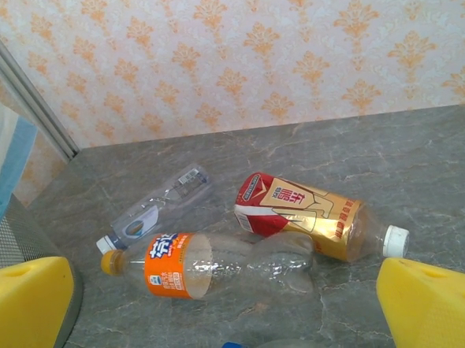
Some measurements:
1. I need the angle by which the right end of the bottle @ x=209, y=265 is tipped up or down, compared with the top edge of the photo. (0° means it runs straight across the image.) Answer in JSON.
{"direction": "none", "degrees": 0}
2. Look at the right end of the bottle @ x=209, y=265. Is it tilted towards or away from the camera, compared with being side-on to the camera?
towards
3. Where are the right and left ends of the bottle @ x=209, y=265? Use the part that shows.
x=314, y=264 and x=101, y=265
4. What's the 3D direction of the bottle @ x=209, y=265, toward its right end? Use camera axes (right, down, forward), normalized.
[0.95, -0.10, -0.28]
